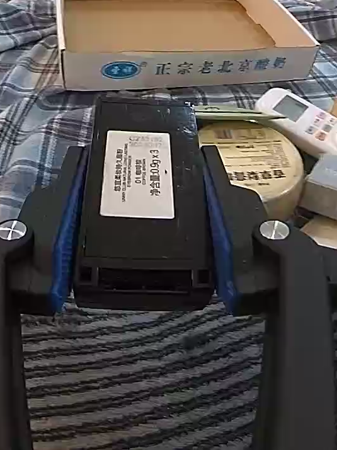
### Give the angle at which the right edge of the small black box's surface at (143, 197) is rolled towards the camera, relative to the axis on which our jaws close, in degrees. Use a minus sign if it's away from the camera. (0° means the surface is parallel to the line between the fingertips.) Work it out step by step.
Normal (right, down, forward): (0.11, -0.51, -0.85)
Line between the fingertips: (1.00, -0.01, 0.08)
Result: -3

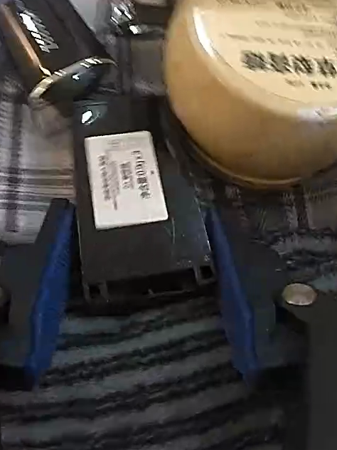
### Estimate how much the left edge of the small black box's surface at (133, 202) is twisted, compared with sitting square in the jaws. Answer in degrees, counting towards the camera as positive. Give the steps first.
Normal (right, down, forward): (0.02, -0.40, -0.92)
Line between the fingertips: (1.00, -0.01, 0.08)
Result: -3

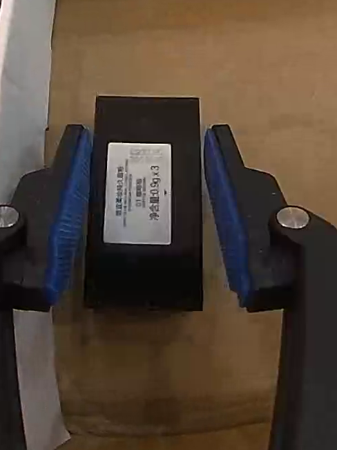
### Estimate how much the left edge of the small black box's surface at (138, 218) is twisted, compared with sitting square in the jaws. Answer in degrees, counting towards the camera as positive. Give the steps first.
Normal (right, down, forward): (0.03, -0.11, -0.99)
Line between the fingertips: (1.00, -0.01, 0.06)
Result: -2

